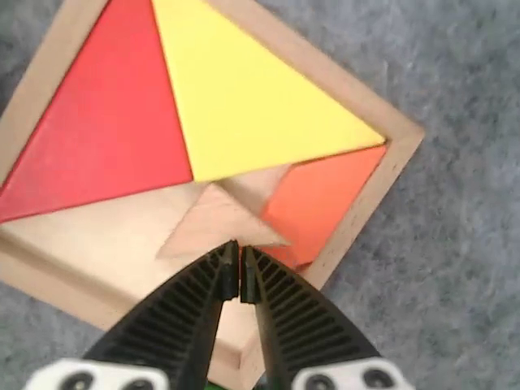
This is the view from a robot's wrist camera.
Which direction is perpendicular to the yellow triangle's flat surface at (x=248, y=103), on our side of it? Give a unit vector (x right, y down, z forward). (0.10, 0.16, -0.98)
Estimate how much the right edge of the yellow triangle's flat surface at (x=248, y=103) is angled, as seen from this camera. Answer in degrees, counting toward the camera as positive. -4
